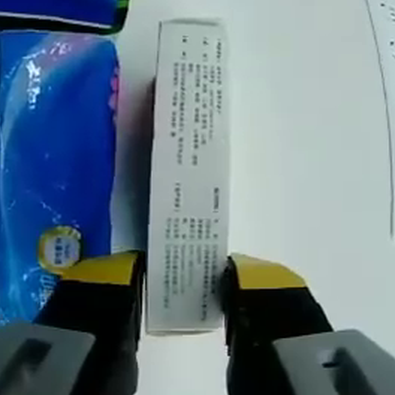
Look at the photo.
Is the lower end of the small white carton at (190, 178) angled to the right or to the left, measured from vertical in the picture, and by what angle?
2 degrees to the left
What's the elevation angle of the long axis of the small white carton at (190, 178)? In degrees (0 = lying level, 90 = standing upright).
1 degree
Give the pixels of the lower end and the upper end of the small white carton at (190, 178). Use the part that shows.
(185, 335) and (193, 20)
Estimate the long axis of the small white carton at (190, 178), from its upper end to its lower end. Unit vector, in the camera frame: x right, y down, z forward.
x=-0.02, y=1.00, z=0.01
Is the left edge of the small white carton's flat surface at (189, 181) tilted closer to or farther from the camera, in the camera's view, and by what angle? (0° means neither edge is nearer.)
6 degrees closer to the camera
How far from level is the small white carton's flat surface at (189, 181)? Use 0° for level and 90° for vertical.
10 degrees
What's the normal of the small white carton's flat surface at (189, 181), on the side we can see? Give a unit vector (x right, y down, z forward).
x=0.13, y=0.01, z=-0.99
